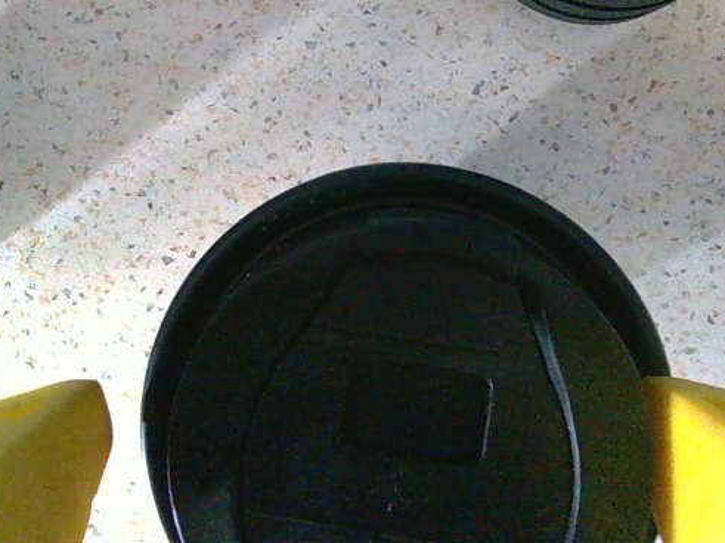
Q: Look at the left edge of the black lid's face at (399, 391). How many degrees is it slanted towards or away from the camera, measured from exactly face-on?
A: 1 deg away
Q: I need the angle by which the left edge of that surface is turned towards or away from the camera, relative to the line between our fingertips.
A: 4 deg away
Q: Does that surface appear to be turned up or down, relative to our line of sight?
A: down
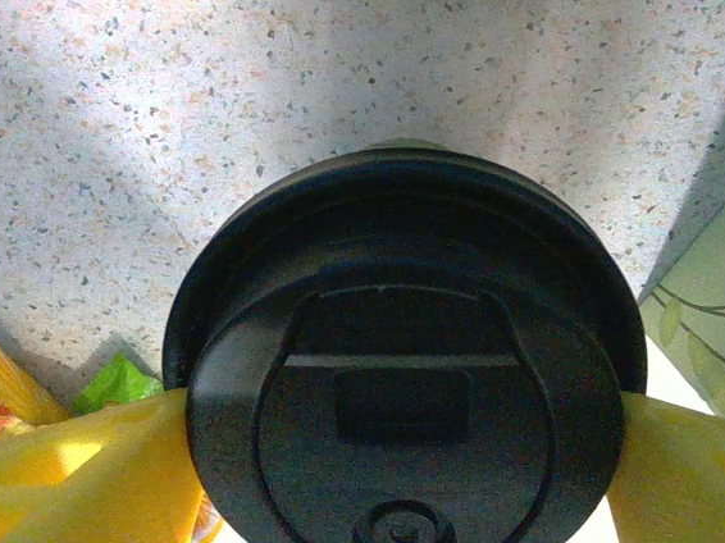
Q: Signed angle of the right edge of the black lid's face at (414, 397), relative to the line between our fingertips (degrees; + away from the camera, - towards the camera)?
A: 0
